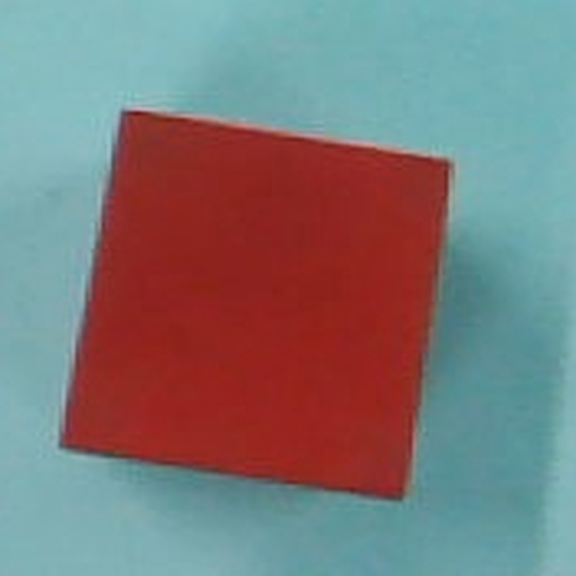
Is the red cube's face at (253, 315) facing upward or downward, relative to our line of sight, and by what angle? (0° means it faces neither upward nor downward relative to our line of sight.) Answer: Up by 4 degrees
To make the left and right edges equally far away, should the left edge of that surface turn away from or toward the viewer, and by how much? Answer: Turn it away from the viewer by 3 degrees
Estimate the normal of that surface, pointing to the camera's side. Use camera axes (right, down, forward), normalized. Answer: x=0.07, y=-0.09, z=-0.99
